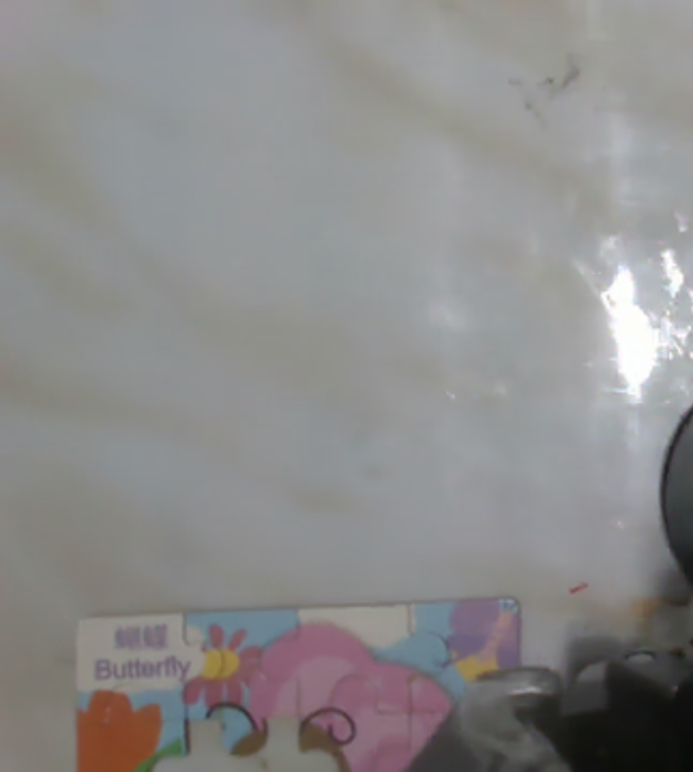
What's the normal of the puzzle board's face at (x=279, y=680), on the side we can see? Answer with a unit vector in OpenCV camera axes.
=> (-0.31, -0.07, -0.95)
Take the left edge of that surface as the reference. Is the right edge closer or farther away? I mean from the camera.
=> closer
